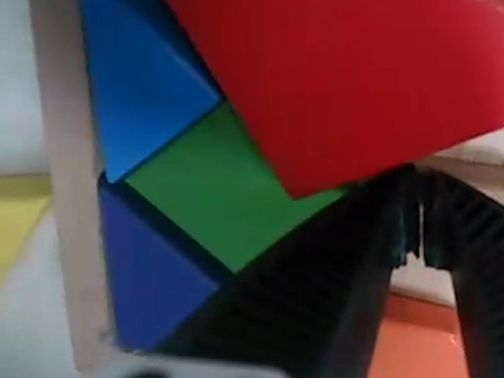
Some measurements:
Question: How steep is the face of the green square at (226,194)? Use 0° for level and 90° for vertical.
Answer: 0 degrees

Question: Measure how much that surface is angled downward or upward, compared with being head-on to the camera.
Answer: downward by 39 degrees

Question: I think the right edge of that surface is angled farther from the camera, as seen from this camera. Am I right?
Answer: no

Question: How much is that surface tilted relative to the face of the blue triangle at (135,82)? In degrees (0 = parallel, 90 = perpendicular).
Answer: 2 degrees

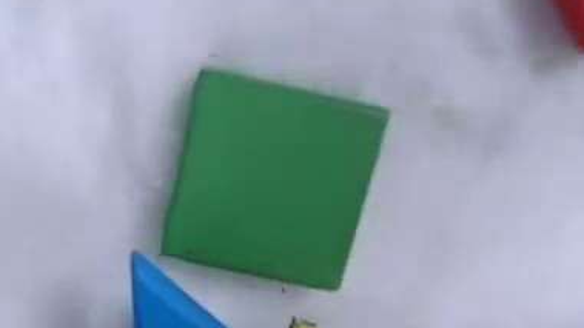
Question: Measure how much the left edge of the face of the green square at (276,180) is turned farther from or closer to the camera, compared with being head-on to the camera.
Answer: closer to the camera by 7 degrees

